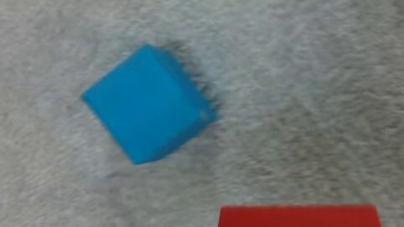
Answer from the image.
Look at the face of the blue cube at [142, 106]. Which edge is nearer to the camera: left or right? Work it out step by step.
Normal (right, down, forward): [-0.17, 0.00, -0.99]
Result: Right
